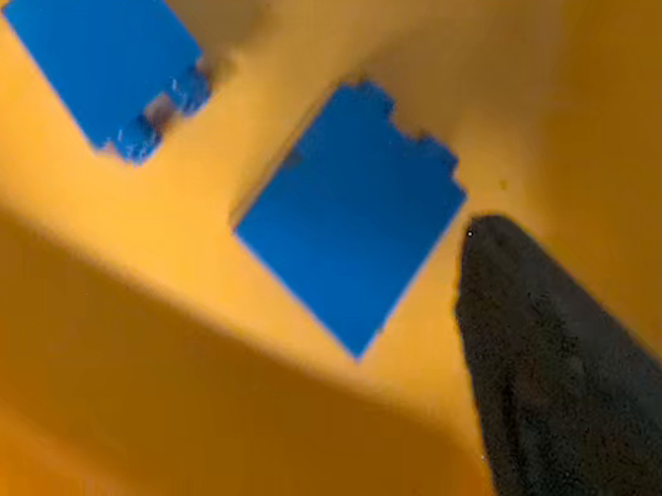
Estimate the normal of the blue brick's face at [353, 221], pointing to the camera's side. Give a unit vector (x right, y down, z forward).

[0.13, 0.06, -0.99]

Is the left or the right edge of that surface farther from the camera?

right

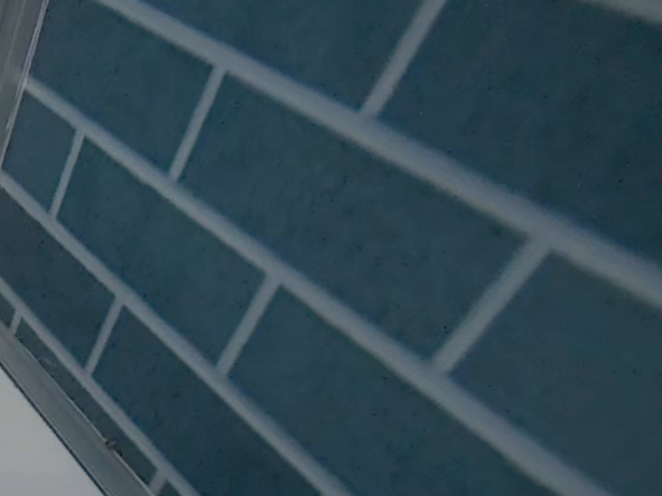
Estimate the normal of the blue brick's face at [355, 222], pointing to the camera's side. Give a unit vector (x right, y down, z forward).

[-0.67, 0.00, -0.74]

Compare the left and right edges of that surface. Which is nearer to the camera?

right

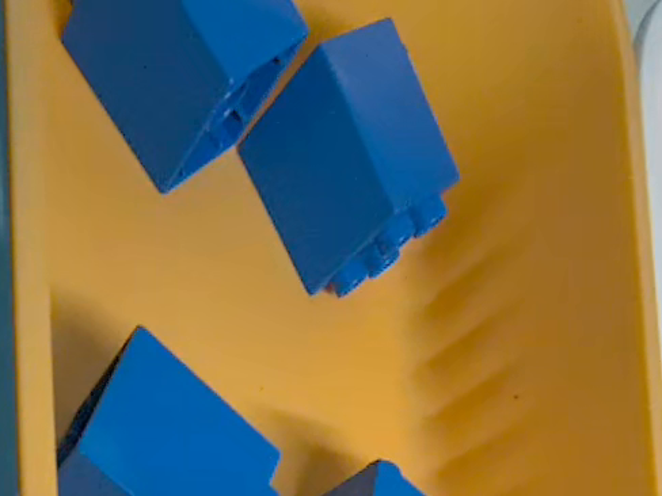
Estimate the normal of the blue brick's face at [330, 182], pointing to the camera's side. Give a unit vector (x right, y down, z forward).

[-0.51, 0.22, -0.83]

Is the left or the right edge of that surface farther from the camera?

left

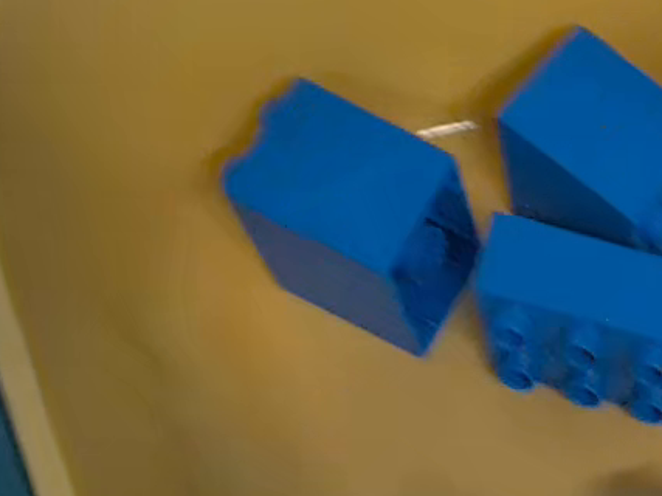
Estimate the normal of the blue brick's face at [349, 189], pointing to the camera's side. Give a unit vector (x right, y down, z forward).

[-0.27, -0.52, -0.81]

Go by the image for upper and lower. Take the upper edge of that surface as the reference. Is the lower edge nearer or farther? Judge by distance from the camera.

nearer

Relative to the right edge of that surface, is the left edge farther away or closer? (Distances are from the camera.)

farther away

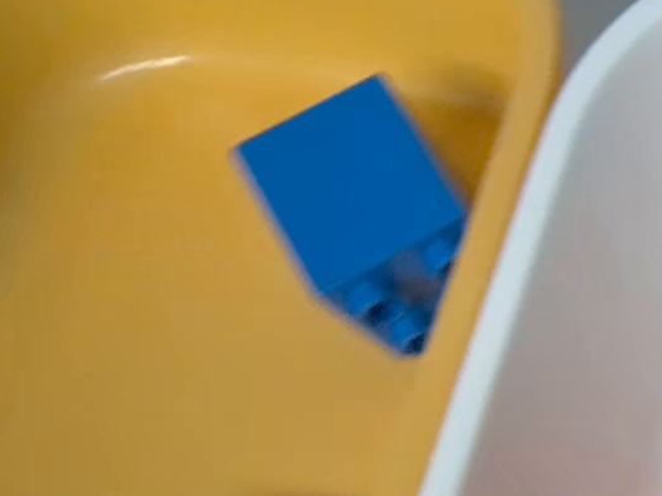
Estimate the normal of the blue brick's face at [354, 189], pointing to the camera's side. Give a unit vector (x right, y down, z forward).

[-0.49, -0.42, -0.76]

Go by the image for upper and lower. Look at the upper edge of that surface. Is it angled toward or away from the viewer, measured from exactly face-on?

away

